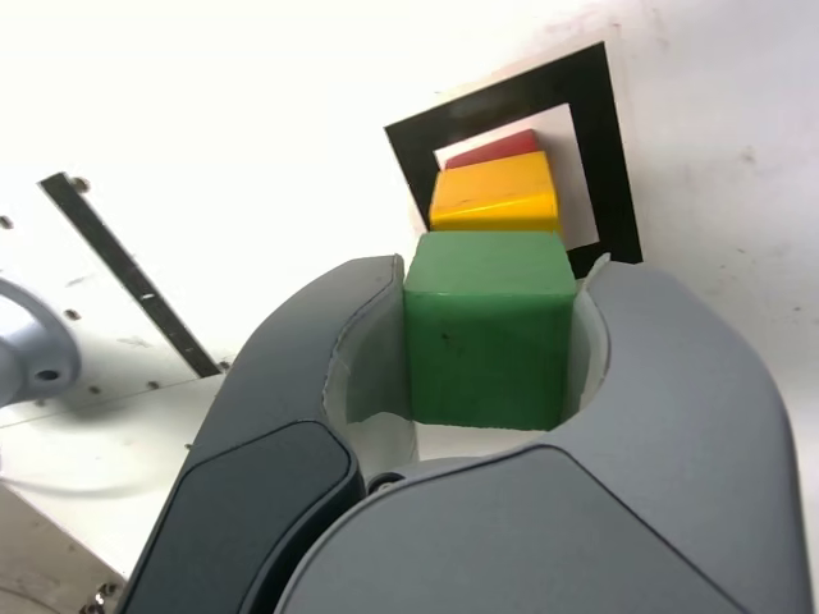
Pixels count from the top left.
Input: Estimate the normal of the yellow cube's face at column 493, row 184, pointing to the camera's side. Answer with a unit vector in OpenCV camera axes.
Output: x=-0.20, y=-0.83, z=-0.52
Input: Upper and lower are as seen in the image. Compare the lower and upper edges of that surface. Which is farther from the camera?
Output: Upper
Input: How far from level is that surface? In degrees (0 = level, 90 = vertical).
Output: 89 degrees
